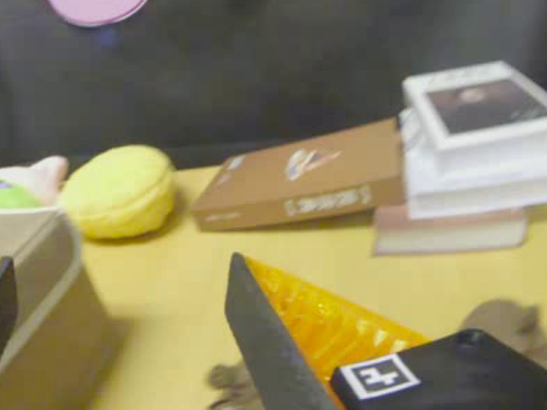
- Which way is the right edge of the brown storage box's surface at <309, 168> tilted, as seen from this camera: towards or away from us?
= Towards
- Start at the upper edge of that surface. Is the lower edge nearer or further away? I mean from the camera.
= Nearer
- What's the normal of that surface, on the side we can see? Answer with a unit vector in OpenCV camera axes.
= (-0.29, -0.81, -0.50)
